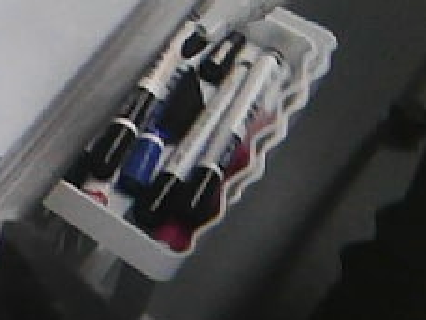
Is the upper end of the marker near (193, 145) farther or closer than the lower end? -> Farther.
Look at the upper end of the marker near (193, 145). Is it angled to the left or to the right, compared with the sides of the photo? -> Right.
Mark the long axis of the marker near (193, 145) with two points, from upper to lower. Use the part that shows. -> (246, 60) and (141, 228)
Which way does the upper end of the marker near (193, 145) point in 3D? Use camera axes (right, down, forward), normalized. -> (0.36, -0.62, 0.69)
